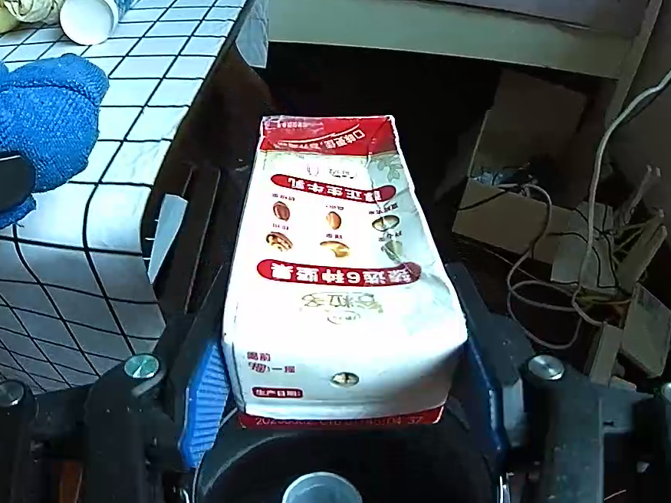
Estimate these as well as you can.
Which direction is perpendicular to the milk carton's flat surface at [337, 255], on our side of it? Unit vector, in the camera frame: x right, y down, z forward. x=0.03, y=-0.75, z=-0.66
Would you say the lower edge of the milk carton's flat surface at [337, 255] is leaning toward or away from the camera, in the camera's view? toward the camera
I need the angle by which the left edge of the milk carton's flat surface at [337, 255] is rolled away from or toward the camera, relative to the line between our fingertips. 2 degrees toward the camera
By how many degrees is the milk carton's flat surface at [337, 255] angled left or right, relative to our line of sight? 3 degrees right
